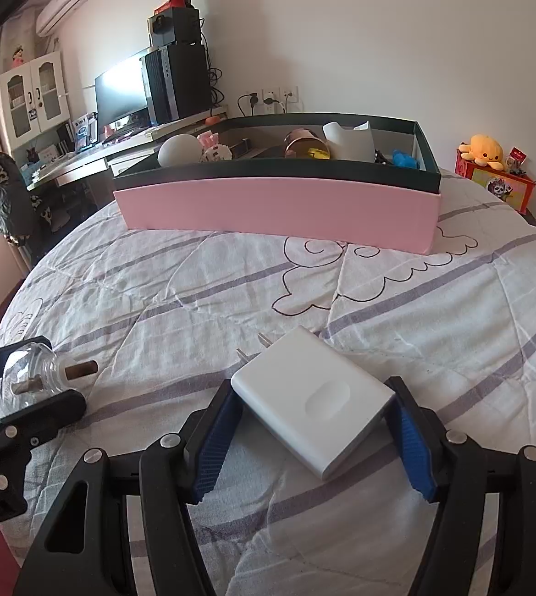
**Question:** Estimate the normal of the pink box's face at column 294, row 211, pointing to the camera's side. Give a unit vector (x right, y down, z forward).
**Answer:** [-0.37, 0.66, -0.66]

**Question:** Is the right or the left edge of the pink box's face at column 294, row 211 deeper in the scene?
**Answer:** Left

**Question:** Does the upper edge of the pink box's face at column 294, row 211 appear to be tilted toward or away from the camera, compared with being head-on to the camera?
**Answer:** Toward

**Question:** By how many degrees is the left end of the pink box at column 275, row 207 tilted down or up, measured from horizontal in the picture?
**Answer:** 3 degrees up

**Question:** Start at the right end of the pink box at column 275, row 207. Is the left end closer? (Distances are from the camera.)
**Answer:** No

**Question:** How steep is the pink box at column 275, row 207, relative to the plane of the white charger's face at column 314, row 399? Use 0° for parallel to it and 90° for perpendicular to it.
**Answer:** 0 degrees

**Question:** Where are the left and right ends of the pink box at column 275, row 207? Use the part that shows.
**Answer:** column 113, row 210 and column 436, row 229

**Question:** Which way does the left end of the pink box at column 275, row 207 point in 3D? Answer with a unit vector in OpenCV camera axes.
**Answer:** [-0.92, -0.16, 0.35]

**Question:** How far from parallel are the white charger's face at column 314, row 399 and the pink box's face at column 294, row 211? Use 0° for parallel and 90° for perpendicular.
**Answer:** 86 degrees

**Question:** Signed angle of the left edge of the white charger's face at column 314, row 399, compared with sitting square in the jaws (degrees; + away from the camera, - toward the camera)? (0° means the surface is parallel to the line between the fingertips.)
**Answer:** 2

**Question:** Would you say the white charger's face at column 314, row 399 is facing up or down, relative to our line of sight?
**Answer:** Up

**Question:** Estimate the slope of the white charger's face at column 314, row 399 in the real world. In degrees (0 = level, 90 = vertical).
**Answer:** 2 degrees

